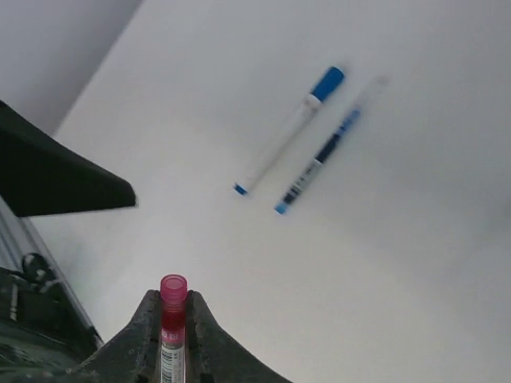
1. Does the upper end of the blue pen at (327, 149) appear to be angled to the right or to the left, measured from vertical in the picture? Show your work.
Ends: upper (384, 75); lower (278, 213)
Result: right
